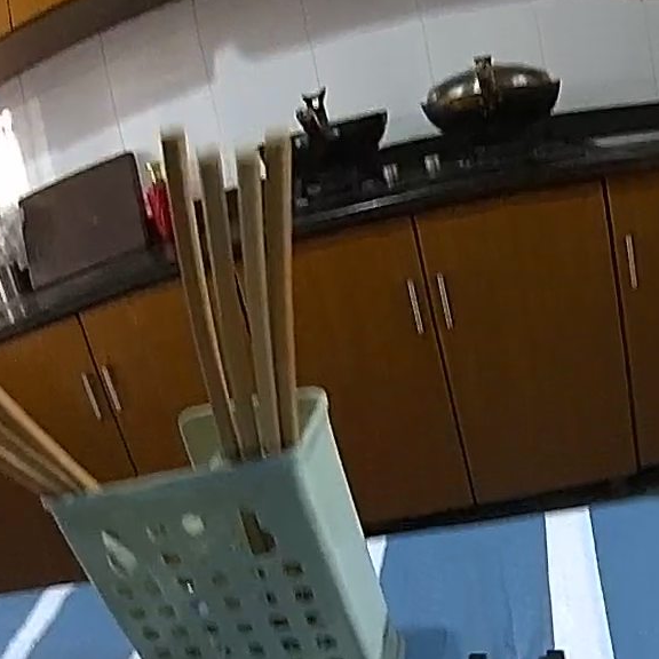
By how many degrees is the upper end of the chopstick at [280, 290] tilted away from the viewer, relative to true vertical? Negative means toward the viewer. -27
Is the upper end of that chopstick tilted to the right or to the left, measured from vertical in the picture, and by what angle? to the left by 2 degrees
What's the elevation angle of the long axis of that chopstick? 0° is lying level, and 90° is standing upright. 61 degrees
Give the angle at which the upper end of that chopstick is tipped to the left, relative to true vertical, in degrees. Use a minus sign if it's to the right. -11
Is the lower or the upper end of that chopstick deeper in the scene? the lower end
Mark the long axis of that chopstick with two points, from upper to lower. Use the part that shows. [279, 134] and [290, 448]
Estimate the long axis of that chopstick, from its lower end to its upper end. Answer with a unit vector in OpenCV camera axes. [0.00, -0.78, -0.63]
